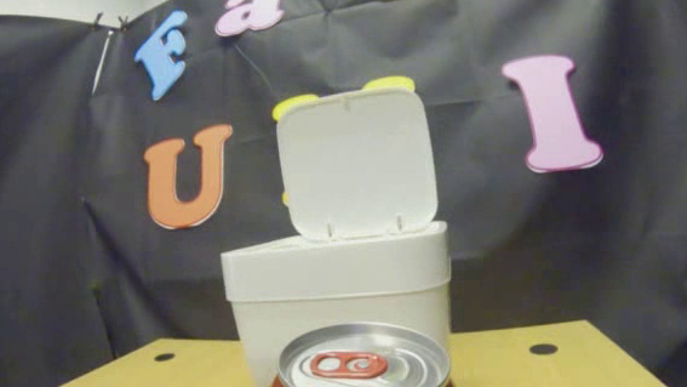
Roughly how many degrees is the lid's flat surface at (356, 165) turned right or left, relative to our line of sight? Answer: left by 14 degrees
